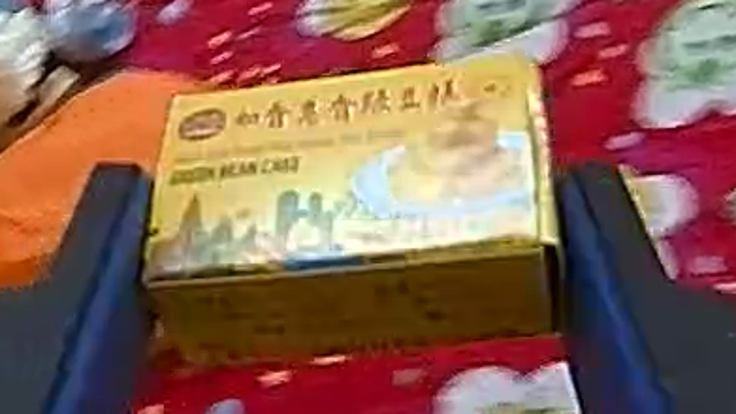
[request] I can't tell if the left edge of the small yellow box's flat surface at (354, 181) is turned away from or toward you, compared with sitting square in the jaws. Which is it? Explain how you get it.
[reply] Normal (right, down, forward): [-0.19, -0.61, -0.77]
Line between the fingertips: [1.00, 0.00, 0.02]
Result: away
